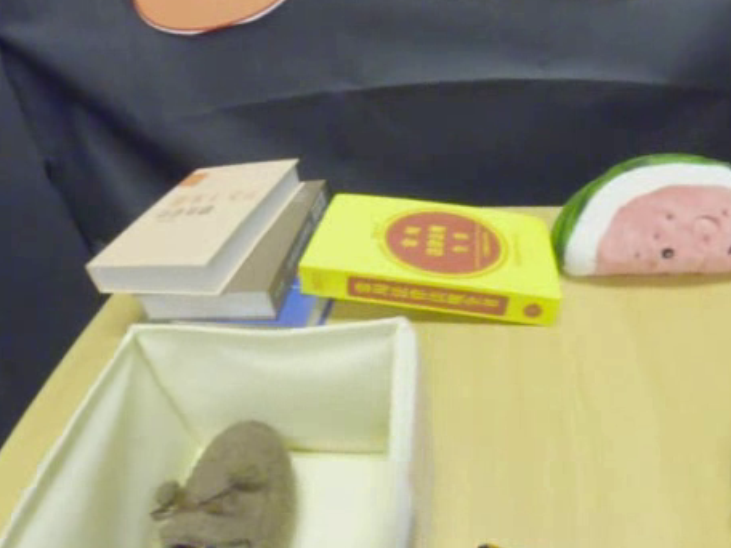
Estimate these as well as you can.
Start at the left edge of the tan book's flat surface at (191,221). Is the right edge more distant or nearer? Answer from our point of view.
Nearer.
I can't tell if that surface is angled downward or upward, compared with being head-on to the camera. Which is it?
Upward.
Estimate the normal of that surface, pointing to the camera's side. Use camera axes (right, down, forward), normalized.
x=-0.14, y=-0.81, z=-0.57
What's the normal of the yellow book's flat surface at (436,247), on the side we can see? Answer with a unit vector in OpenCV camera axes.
x=0.03, y=-0.77, z=-0.64
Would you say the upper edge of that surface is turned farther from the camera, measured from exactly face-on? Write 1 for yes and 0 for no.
1
